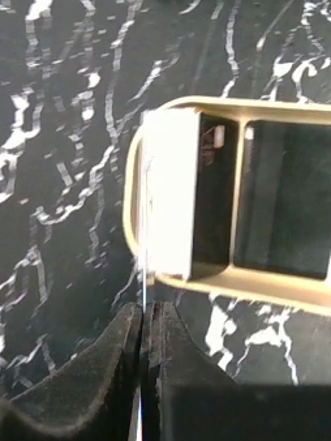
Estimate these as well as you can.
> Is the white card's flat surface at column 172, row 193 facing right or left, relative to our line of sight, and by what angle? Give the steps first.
Normal (right, down, forward): x=-0.36, y=0.10, z=-0.93
Result: left by 20 degrees
